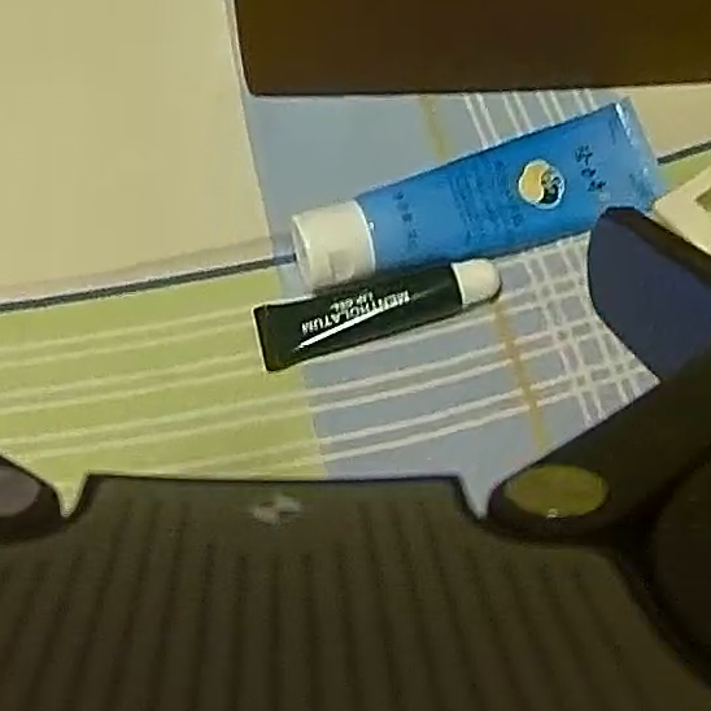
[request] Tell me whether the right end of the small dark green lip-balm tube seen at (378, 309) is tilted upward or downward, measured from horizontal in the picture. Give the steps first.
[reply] Ends: right (498, 274); left (257, 341)
Result: upward
